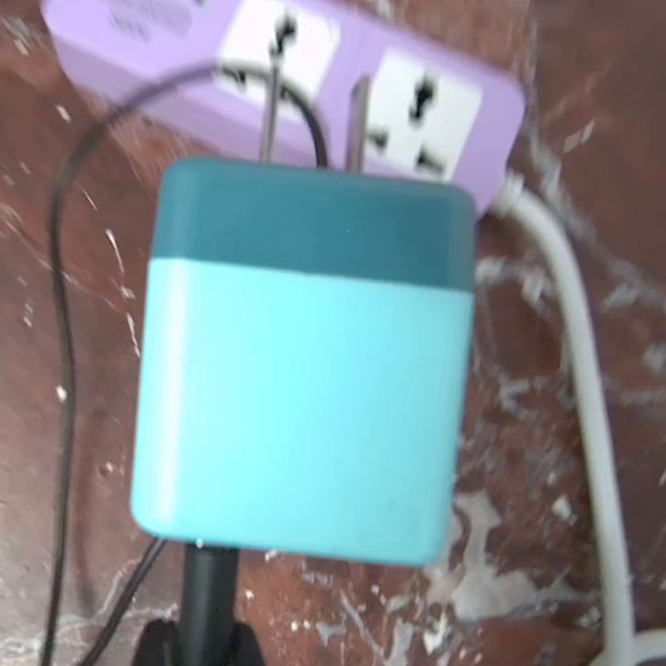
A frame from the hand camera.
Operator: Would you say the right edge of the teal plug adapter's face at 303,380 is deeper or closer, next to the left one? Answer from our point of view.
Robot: deeper
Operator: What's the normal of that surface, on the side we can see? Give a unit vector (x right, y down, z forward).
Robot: (0.21, 0.06, -0.97)
